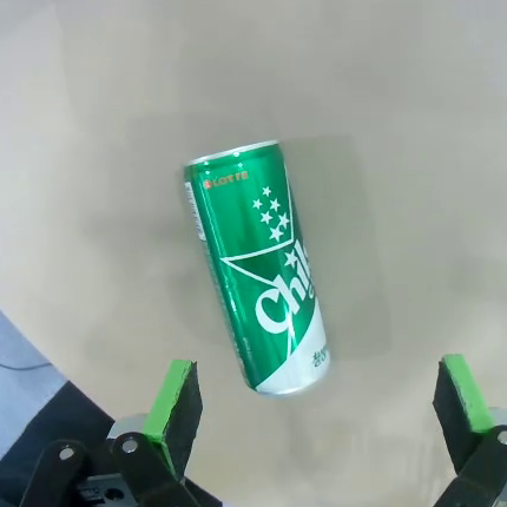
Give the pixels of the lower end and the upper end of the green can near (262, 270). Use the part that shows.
(296, 391) and (229, 150)
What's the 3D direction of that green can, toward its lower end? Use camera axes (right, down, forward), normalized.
[0.26, 0.94, 0.22]
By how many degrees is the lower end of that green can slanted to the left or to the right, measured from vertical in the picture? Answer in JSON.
{"direction": "right", "degrees": 15}
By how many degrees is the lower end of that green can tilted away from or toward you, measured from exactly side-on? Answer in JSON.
{"direction": "away", "degrees": 17}
